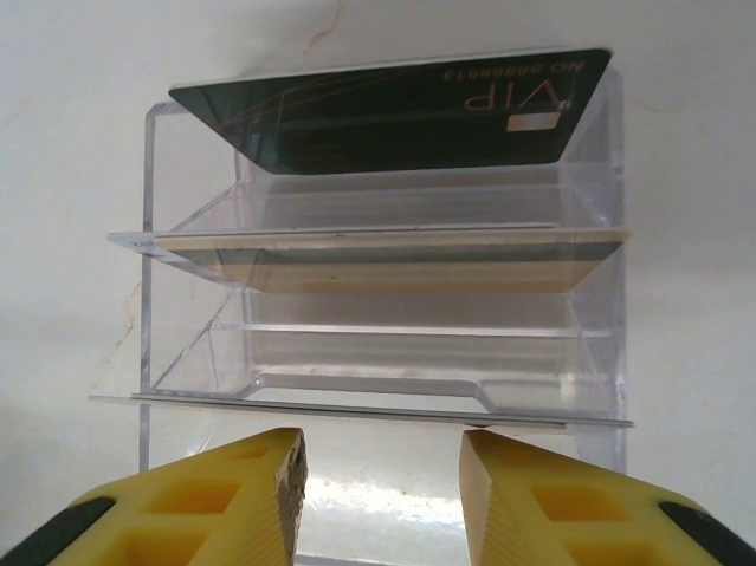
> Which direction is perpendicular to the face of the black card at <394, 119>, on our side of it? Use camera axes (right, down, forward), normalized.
[-0.03, 1.00, -0.09]
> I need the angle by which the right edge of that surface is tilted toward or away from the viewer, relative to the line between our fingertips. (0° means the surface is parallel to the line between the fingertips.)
Toward the viewer by 2 deg.
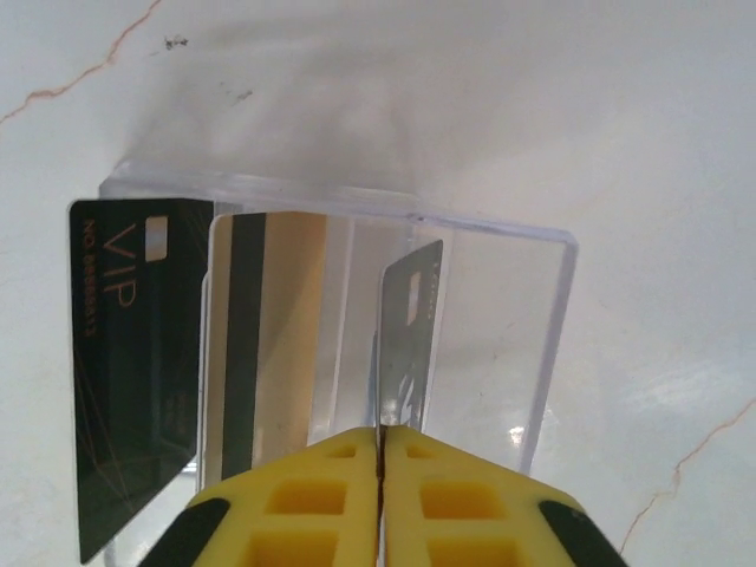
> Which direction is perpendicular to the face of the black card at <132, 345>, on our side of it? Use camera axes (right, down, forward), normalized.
[0.98, 0.11, -0.19]
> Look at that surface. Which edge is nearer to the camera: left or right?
The left edge.
